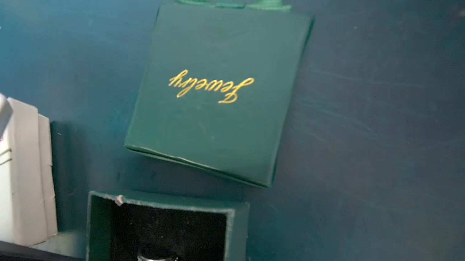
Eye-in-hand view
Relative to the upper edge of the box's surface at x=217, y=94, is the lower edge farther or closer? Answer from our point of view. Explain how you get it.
Normal (right, down, forward): x=0.06, y=-0.30, z=-0.95
Result: closer
